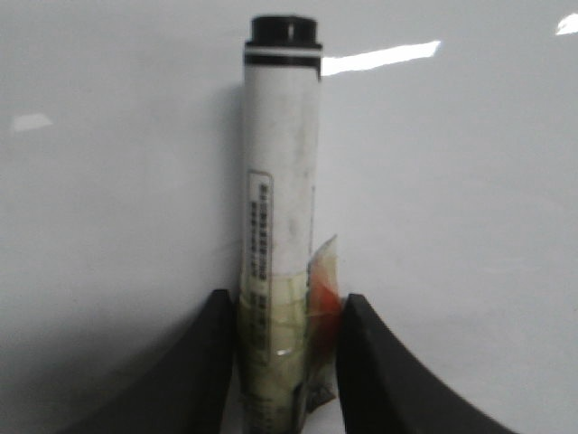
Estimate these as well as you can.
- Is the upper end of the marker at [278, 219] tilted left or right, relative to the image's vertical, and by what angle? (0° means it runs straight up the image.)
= Right by 3°.
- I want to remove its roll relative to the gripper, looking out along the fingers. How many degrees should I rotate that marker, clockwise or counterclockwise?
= Turn it counterclockwise by 1°.
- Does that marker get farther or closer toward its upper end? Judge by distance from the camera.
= Closer.
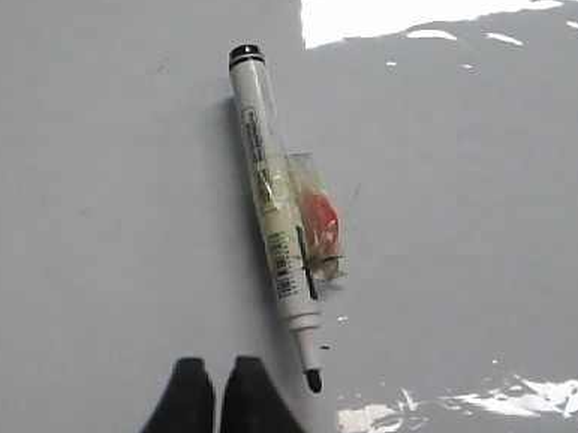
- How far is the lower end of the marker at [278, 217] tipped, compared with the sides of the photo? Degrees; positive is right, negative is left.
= 13
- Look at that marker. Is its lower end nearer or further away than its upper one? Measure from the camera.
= Nearer.
